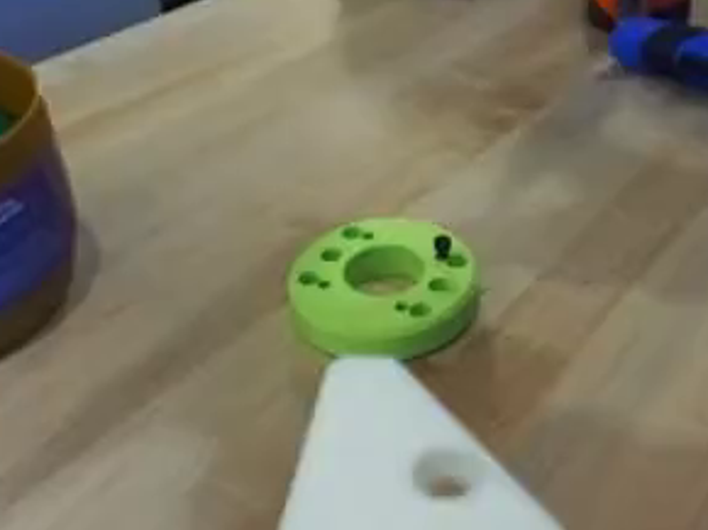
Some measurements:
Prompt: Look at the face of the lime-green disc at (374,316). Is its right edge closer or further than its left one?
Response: Closer

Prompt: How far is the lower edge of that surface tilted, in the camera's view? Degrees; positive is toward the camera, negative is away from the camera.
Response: 48

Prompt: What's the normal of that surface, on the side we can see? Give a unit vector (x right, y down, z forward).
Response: (-0.10, -0.78, -0.62)

